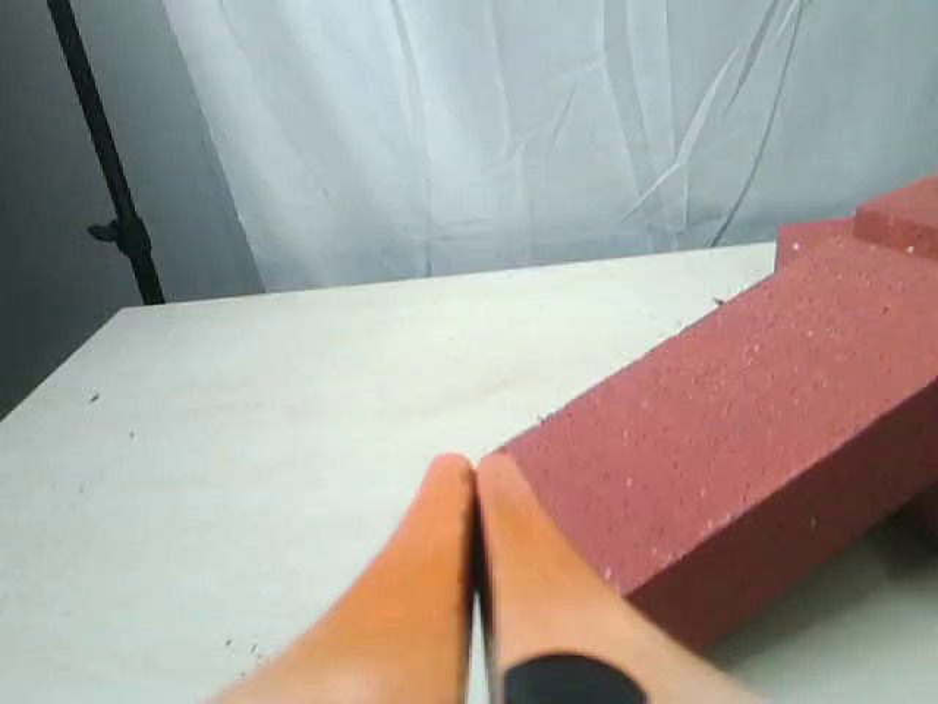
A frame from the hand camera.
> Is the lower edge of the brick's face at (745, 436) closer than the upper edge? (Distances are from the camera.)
Yes.
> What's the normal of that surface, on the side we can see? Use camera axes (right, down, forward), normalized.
x=-0.31, y=-0.76, z=-0.57
